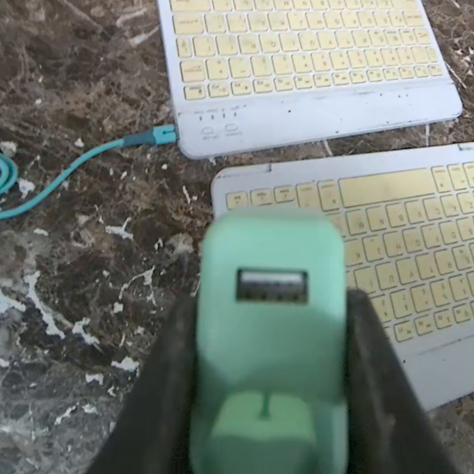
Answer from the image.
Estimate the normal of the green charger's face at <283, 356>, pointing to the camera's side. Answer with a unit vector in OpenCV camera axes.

(-0.06, 0.14, -0.99)

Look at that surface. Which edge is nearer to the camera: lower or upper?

The upper edge.

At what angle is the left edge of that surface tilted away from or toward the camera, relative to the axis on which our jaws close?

Toward the camera by 1°.

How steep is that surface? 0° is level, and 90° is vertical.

27°.

